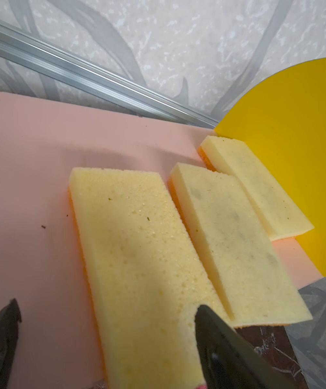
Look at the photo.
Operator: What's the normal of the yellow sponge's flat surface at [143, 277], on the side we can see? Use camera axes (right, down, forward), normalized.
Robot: [0.50, -0.58, -0.64]
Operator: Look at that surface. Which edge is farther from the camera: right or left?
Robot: right
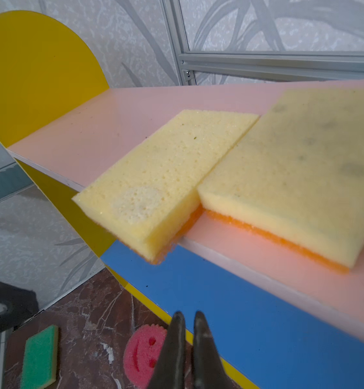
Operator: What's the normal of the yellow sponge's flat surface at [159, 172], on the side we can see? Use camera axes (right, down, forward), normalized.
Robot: [-0.26, -0.73, -0.63]
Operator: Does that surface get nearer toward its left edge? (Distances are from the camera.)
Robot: nope
